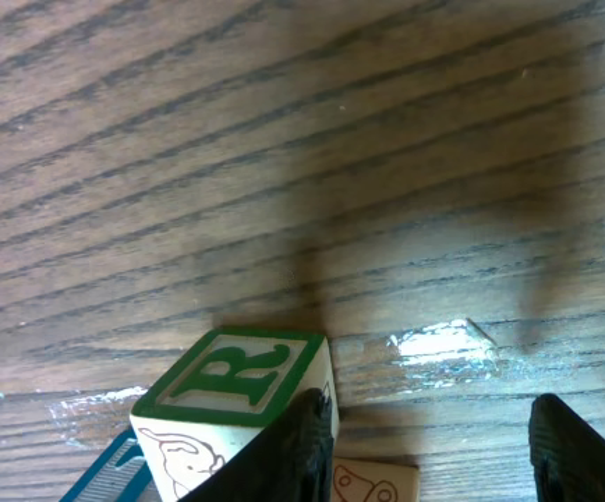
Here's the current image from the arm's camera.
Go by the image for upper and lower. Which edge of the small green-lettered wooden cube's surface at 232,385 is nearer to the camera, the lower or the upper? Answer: The lower edge
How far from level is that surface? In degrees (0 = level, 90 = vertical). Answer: 87°
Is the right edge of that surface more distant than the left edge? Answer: No
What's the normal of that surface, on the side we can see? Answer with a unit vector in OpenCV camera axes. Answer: x=-0.15, y=-0.88, z=-0.46
